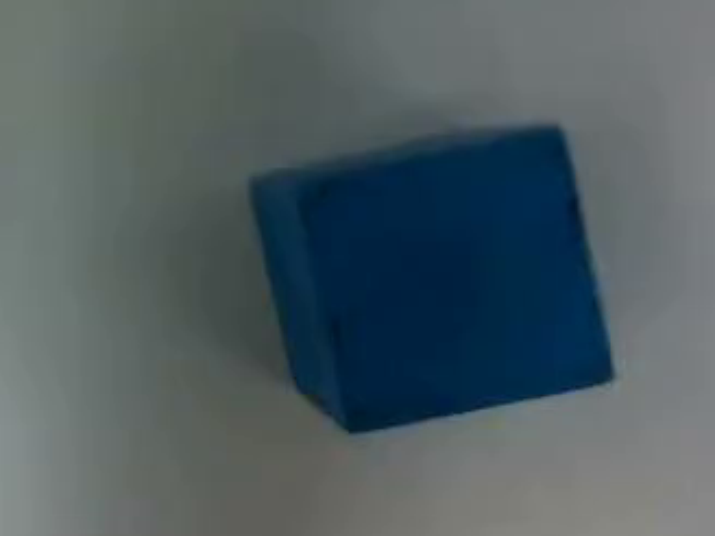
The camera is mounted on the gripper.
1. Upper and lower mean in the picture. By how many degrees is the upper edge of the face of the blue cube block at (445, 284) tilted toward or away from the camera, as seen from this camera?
Toward the camera by 4°.
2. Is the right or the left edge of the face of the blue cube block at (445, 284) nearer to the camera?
The left edge.
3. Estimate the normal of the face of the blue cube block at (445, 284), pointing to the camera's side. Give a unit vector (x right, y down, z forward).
[0.22, 0.05, -0.97]
